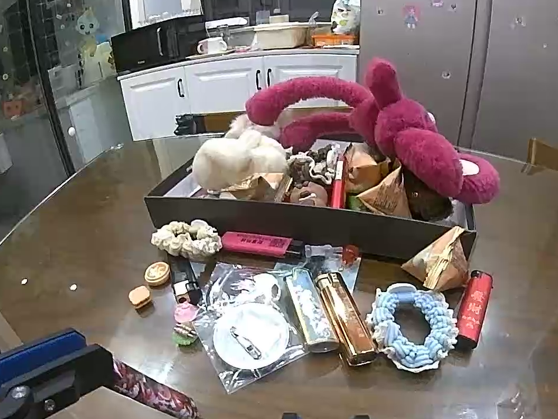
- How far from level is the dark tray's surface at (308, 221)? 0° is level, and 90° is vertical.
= 88°
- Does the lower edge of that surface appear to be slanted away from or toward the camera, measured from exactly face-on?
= away
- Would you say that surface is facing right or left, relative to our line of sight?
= left
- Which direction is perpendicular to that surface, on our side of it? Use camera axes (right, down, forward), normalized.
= (-0.34, 0.48, -0.81)
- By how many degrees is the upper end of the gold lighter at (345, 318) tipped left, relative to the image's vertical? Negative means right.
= 21
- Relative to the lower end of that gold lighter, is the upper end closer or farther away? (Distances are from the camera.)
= farther away
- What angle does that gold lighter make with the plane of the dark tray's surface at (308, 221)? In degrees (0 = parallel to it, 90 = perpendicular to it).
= 61°
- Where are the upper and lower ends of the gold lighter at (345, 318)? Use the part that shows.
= (326, 272) and (363, 365)
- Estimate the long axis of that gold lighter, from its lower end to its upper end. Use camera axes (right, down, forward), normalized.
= (-0.16, -0.51, 0.84)
